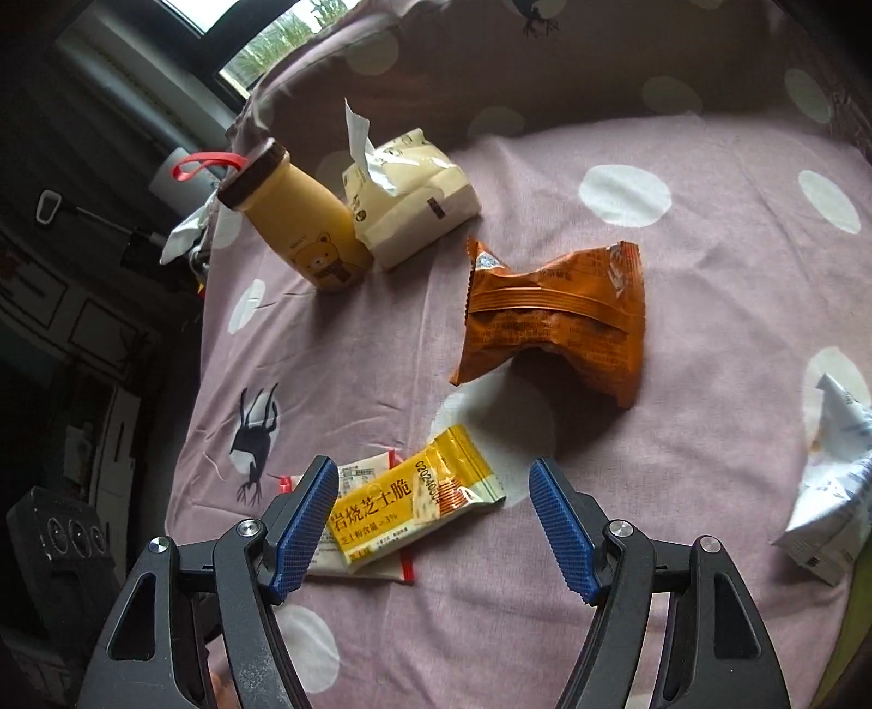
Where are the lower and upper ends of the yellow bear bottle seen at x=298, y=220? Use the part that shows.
x=356, y=283 and x=242, y=158
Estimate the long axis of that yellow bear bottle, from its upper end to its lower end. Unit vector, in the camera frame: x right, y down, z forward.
[0.44, 0.52, 0.73]
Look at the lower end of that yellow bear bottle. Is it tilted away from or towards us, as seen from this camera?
away
